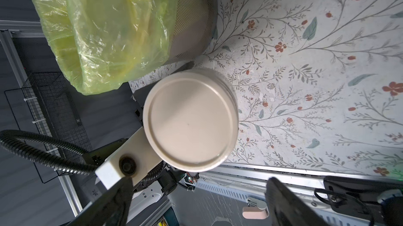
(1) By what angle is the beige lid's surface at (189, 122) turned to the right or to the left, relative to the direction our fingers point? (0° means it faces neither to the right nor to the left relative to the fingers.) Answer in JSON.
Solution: {"direction": "left", "degrees": 15}
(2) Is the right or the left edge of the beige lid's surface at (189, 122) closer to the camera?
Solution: The right edge
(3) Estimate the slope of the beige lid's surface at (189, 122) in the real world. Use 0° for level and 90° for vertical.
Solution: 26 deg
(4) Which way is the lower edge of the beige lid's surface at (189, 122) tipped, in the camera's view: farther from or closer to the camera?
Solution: Farther
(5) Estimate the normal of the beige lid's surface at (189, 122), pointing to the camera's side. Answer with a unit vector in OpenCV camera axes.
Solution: [-0.26, 0.31, -0.91]
